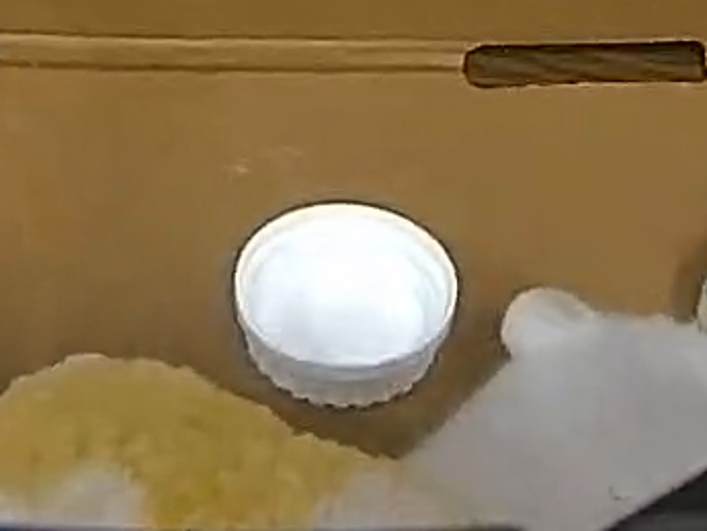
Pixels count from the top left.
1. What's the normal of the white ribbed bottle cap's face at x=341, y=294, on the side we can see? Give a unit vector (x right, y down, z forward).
x=-0.03, y=-0.53, z=-0.85
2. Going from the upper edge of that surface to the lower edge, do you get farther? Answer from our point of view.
No
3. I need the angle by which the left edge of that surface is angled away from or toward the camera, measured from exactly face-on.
Away by 2 degrees
